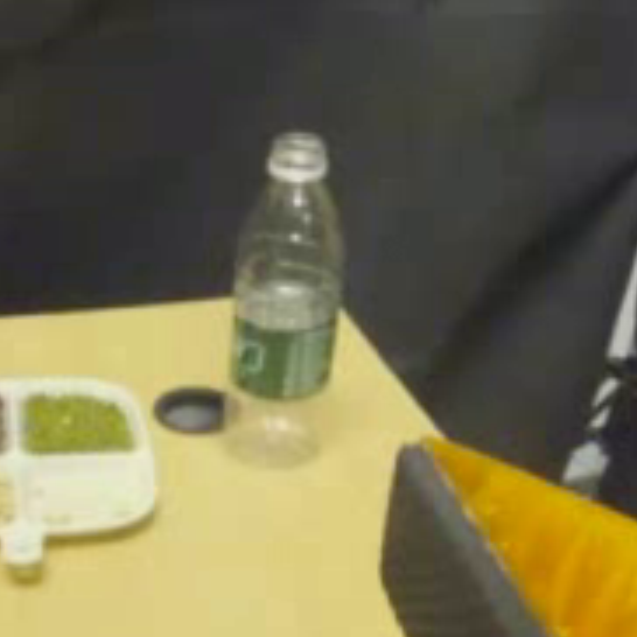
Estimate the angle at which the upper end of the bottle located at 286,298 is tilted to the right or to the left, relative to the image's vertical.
Right by 5 degrees
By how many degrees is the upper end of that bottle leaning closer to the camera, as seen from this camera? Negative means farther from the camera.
20
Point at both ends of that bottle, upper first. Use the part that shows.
298,134 and 270,461
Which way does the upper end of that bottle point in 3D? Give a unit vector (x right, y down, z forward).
[0.07, -0.94, -0.35]
